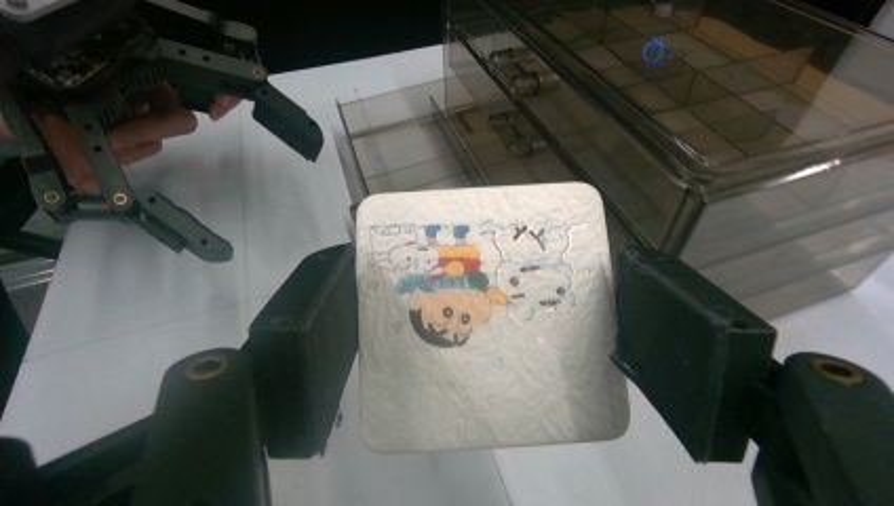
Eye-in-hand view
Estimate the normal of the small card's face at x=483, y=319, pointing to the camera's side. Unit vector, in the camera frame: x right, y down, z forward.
x=0.00, y=-0.18, z=-0.98
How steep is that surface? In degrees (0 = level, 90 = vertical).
31 deg
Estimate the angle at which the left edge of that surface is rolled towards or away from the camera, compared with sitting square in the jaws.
1 deg away
